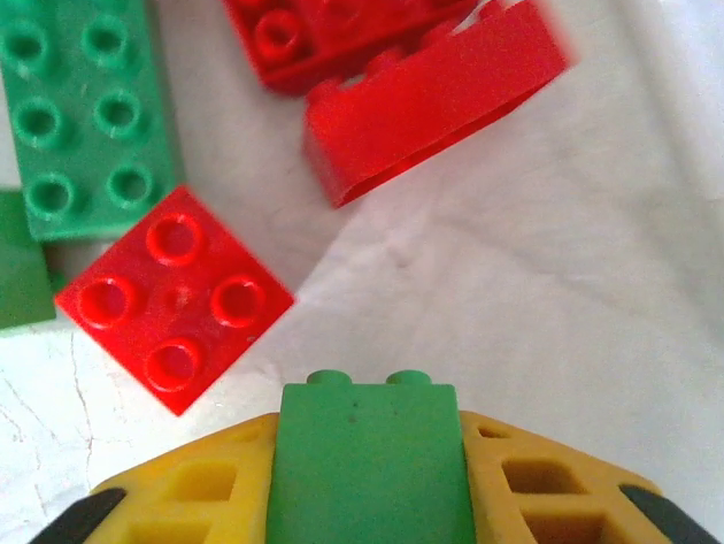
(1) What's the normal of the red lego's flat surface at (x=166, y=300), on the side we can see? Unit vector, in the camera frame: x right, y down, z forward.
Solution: x=0.15, y=-0.06, z=-0.99
